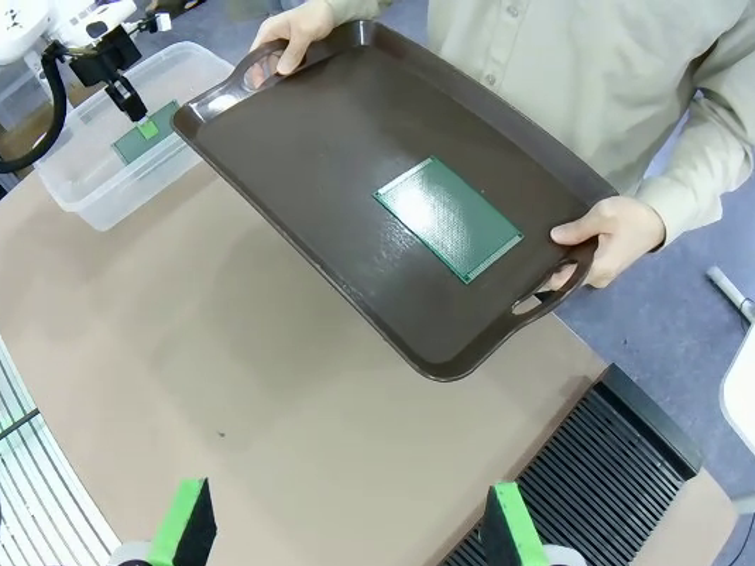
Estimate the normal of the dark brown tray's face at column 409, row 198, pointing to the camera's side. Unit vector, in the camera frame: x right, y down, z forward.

x=0.06, y=-0.47, z=-0.88

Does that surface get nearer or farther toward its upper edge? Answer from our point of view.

farther

